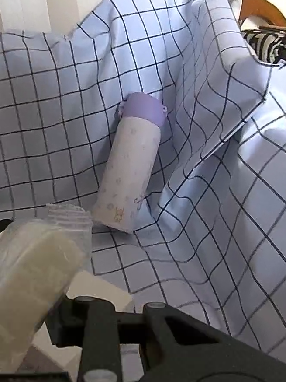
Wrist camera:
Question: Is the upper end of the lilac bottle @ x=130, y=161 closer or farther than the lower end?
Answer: Farther

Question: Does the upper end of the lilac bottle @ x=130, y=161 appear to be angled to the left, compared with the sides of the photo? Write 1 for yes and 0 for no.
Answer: 0

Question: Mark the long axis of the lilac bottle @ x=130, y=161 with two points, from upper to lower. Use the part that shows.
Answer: x=148, y=94 and x=110, y=227

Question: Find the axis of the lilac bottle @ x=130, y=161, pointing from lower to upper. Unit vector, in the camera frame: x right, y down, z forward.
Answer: x=0.29, y=-0.94, z=0.18

